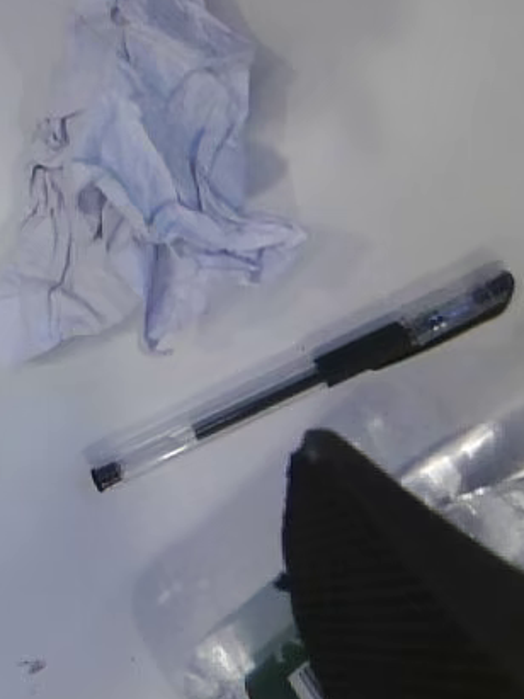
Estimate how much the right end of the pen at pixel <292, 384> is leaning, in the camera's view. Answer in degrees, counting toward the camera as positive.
-5
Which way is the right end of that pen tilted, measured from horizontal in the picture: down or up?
Up.
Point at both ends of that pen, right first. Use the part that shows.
<517, 283> and <91, 475>
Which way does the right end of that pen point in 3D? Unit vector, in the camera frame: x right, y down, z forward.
[0.90, -0.43, 0.07]
